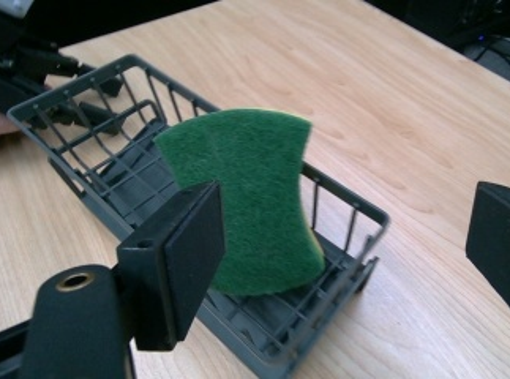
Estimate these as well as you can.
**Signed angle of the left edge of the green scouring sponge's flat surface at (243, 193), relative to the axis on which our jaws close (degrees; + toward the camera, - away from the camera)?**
-4

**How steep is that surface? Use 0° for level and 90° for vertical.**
56 degrees

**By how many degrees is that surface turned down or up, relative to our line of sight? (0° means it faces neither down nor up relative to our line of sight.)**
down by 19 degrees

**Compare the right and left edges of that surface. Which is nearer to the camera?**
the right edge

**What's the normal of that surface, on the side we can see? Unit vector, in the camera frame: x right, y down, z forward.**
x=-0.24, y=0.31, z=-0.92

